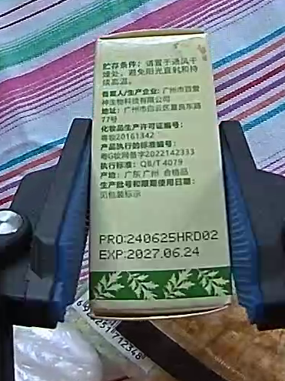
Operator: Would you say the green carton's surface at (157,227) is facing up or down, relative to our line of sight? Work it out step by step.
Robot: Normal (right, down, forward): (-0.12, -0.26, -0.96)
Result: up
